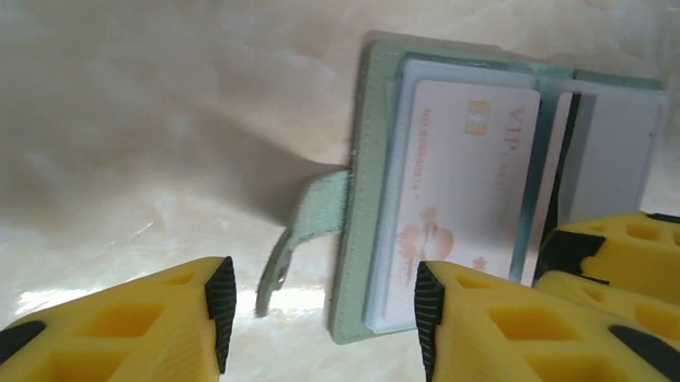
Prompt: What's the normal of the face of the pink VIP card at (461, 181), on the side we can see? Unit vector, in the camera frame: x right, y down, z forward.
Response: [0.38, 0.30, -0.87]

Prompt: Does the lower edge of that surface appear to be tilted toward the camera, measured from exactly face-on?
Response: No

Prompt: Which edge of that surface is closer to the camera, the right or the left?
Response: The left edge

